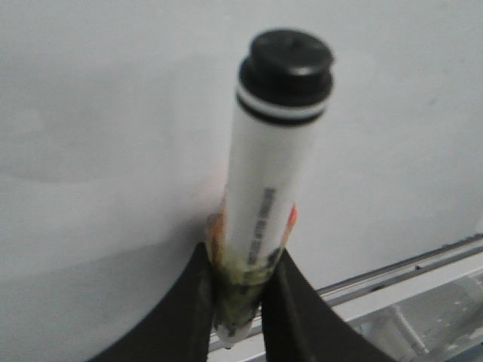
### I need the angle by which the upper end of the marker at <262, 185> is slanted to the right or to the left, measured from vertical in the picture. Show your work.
Ends: upper <297, 30>; lower <225, 345>
Result: Right by 13 degrees

